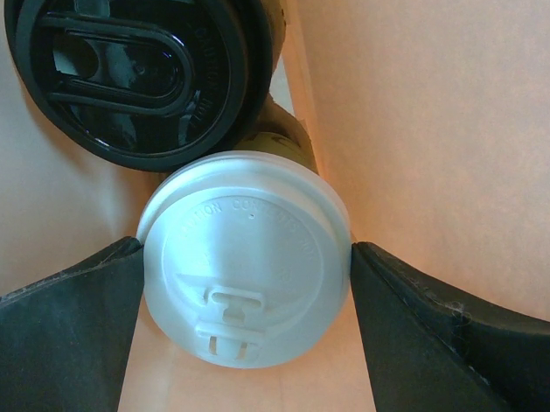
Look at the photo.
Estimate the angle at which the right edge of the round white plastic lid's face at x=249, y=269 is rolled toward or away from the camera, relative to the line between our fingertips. 6 deg toward the camera
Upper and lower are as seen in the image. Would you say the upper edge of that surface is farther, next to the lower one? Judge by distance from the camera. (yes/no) no
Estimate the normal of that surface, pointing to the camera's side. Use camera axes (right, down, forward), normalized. (-0.04, 0.32, -0.95)
